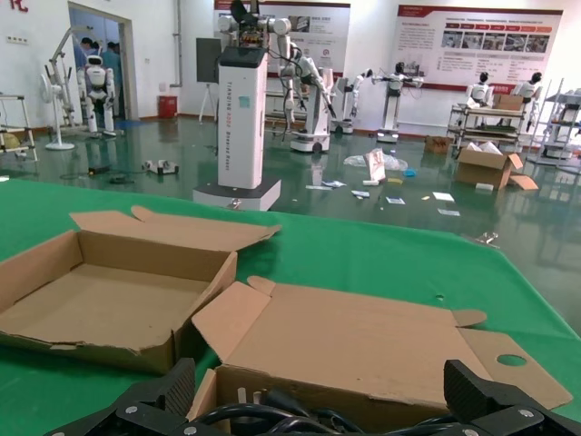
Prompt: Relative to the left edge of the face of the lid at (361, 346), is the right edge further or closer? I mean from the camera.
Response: further

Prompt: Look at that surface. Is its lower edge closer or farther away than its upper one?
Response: closer

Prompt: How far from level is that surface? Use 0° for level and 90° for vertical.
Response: 11 degrees

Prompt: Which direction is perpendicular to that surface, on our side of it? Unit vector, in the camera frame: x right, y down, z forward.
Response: x=0.10, y=-0.98, z=-0.16

